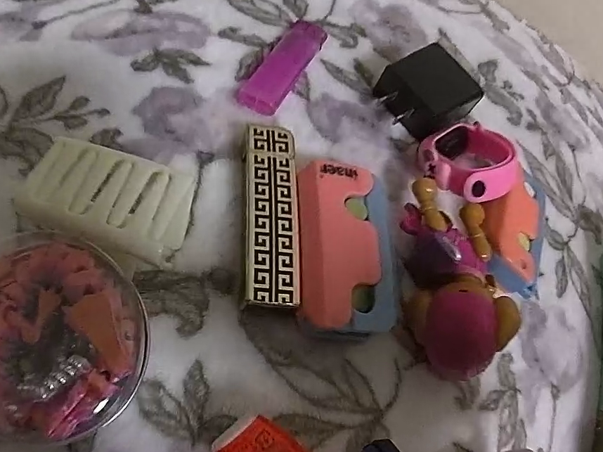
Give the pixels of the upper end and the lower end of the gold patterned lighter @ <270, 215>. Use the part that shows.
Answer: <266, 124> and <272, 307>
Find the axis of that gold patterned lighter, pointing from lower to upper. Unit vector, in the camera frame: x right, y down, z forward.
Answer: x=-0.04, y=-0.88, z=0.47
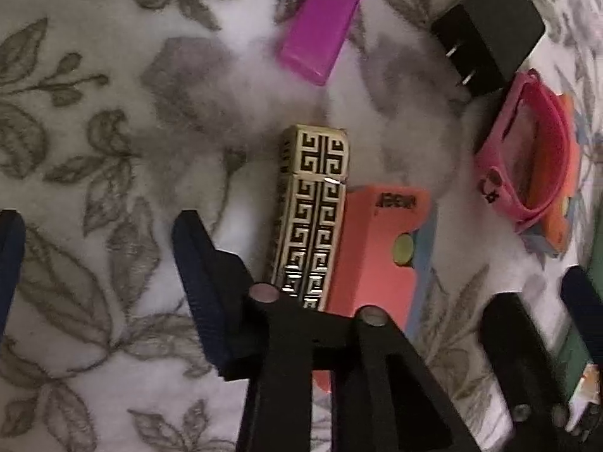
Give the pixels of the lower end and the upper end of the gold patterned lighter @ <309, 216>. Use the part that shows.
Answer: <295, 306> and <314, 124>
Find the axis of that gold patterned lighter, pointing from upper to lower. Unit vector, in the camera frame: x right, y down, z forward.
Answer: x=-0.09, y=1.00, z=0.05
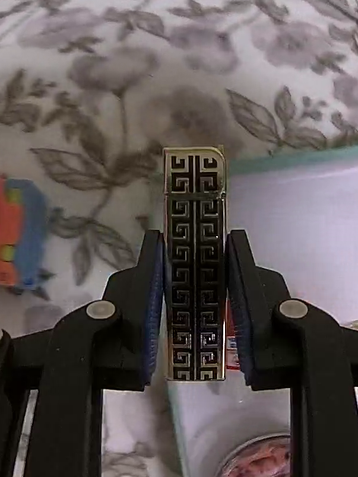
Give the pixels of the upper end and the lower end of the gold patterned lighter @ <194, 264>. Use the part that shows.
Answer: <194, 147> and <194, 380>
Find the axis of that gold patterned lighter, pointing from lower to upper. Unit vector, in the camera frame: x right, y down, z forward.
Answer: x=0.00, y=-1.00, z=-0.09
